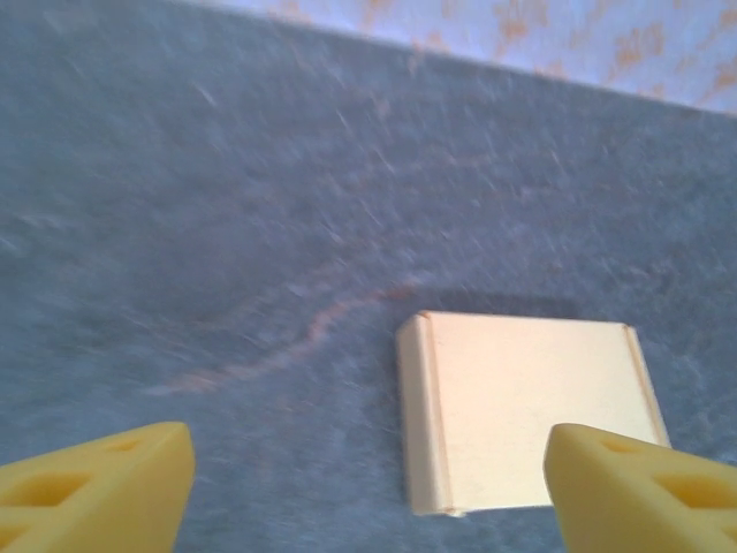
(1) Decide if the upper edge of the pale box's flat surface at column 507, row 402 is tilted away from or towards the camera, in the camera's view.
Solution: away
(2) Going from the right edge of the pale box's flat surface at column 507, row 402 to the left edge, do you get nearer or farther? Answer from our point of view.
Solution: nearer
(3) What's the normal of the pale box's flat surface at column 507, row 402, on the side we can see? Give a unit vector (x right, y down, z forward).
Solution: (0.28, -0.42, -0.86)
